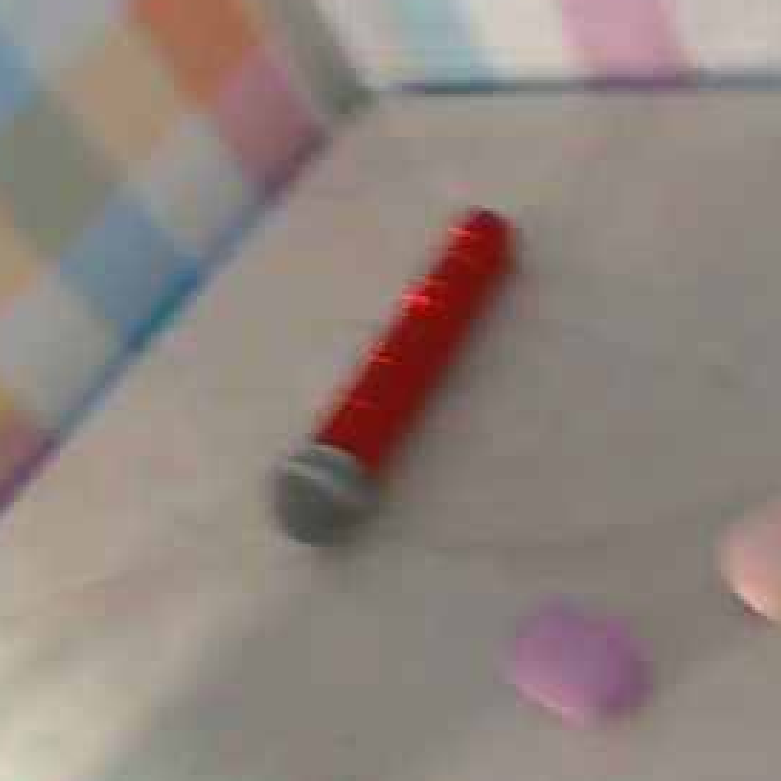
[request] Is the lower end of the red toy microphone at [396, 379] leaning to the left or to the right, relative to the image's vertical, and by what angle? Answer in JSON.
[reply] {"direction": "left", "degrees": 33}
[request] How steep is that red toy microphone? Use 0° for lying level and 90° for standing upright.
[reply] 2°
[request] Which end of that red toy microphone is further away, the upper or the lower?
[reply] Upper
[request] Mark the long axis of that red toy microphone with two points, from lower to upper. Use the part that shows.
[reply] [295, 539] and [500, 217]
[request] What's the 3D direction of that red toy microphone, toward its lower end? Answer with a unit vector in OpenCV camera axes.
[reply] [-0.47, 0.73, -0.50]
